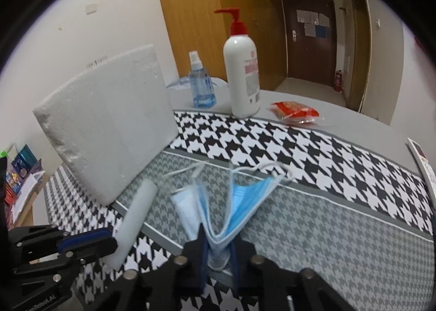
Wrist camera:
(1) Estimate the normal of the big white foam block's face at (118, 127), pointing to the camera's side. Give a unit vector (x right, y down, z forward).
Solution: [0.86, 0.22, -0.46]
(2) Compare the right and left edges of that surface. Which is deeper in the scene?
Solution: right
